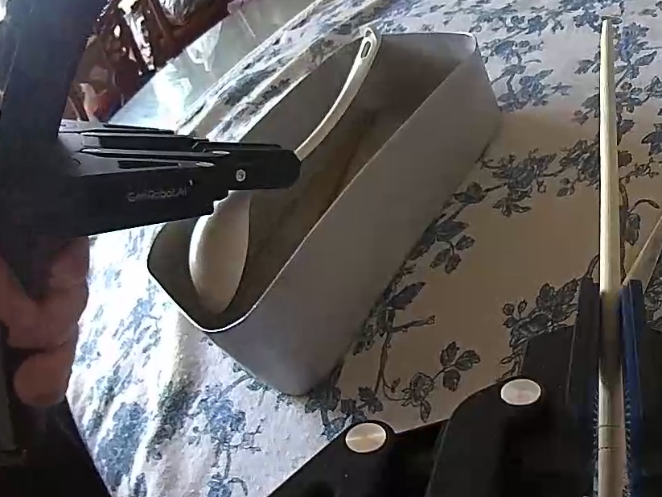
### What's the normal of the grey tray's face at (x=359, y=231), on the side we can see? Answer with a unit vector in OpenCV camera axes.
(0.63, 0.24, -0.74)

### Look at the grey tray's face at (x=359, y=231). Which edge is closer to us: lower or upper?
The upper edge

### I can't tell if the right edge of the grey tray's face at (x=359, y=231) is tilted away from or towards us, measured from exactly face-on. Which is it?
Away from us

